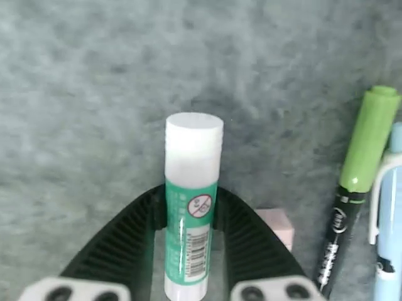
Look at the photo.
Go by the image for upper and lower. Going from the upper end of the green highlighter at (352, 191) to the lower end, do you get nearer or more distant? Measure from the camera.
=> more distant
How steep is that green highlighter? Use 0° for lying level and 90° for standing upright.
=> 3 degrees
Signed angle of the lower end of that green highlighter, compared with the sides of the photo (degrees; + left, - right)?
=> 17
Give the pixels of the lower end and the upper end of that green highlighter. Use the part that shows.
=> (320, 294) and (385, 86)
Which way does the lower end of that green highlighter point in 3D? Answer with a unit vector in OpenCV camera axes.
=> x=-0.07, y=0.92, z=0.38
